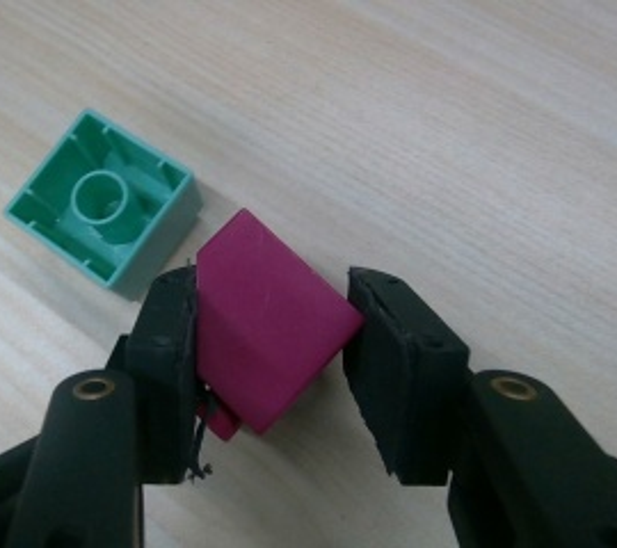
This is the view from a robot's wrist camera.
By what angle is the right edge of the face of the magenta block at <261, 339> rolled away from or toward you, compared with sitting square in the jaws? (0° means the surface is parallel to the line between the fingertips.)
toward by 7 degrees
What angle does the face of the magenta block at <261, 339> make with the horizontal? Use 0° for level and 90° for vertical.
2 degrees
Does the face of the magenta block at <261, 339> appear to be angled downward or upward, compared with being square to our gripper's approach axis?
up
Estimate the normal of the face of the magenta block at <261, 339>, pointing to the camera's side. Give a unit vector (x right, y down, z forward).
[0.04, -0.25, -0.97]
